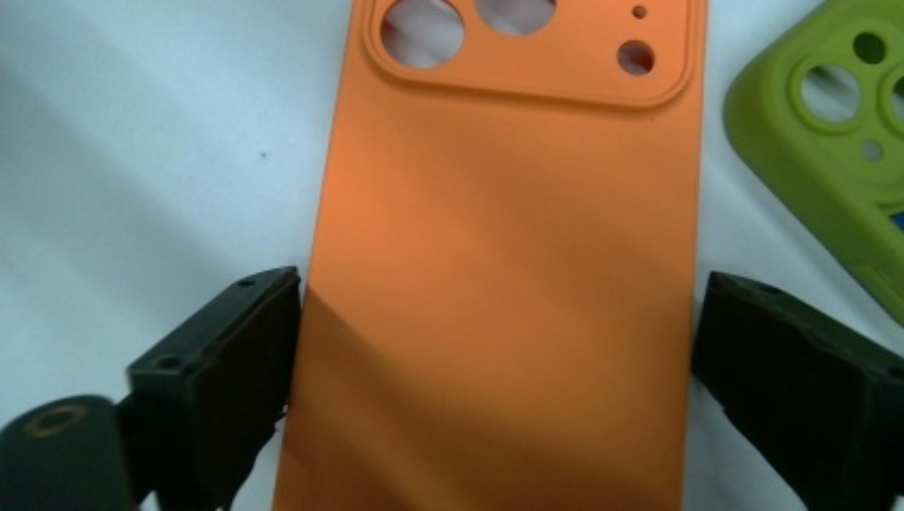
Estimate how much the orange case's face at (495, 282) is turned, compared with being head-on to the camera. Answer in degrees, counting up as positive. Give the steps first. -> Normal (right, down, forward): [-0.02, -0.11, -0.99]
Result: 3
